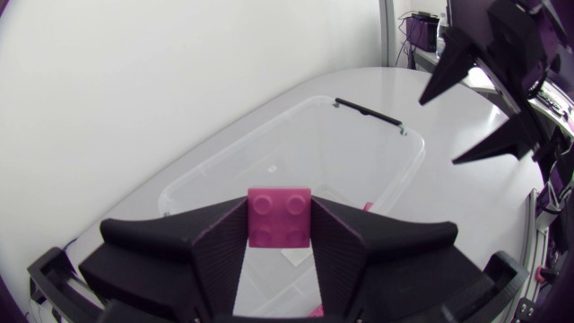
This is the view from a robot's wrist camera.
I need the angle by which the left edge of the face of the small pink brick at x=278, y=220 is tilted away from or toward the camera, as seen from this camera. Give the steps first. Normal (right, down, forward): [0.06, 0.07, -1.00]
Result: Toward the camera by 1 degree
